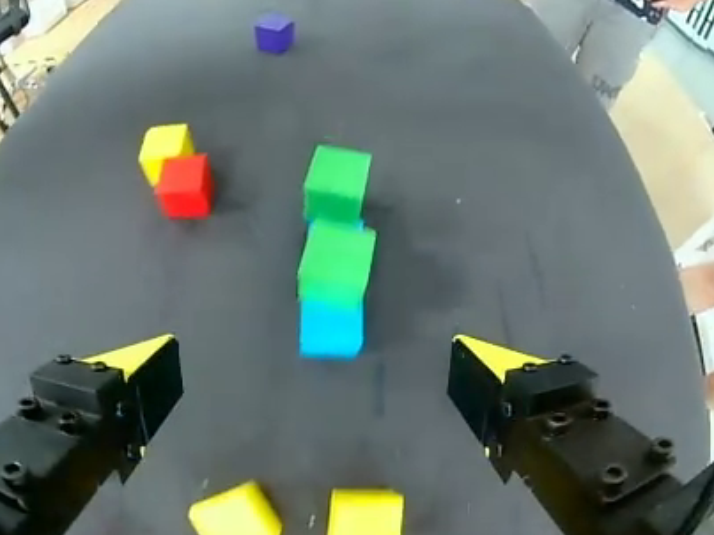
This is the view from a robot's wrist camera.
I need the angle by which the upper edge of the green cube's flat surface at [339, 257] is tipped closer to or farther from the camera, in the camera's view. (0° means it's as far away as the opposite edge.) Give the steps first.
Normal (right, down, forward): (0.13, -0.40, -0.91)
Result: Farther by 25 deg.
